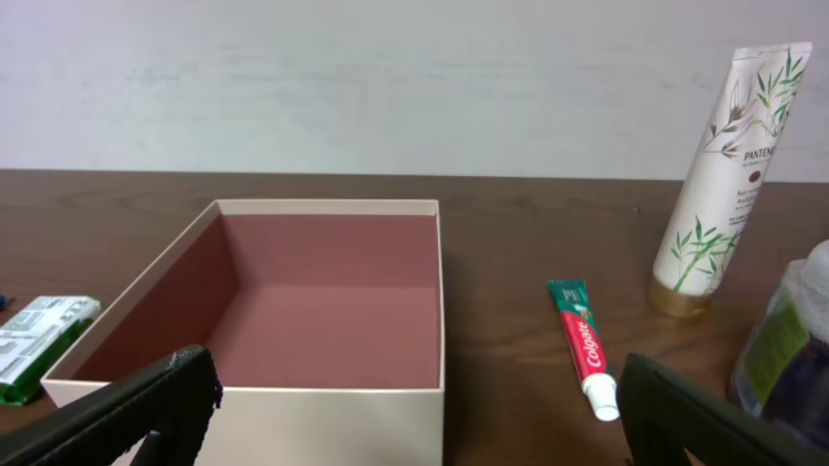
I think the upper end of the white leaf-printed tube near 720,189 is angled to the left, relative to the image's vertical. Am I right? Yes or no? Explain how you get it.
Ends: upper 780,42; lower 670,313
Result: No.
